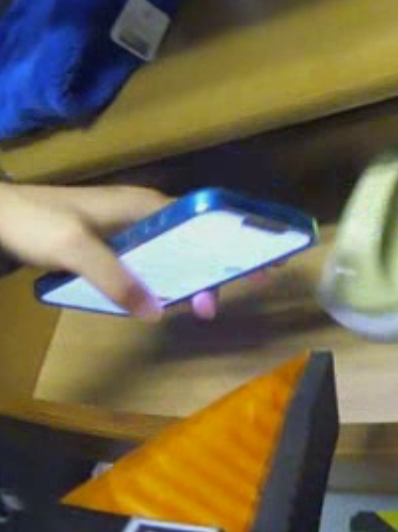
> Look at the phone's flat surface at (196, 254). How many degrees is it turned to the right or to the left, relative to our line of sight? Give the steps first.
Normal (right, down, forward): [-0.03, 0.87, -0.49]
Result: Left by 4°.
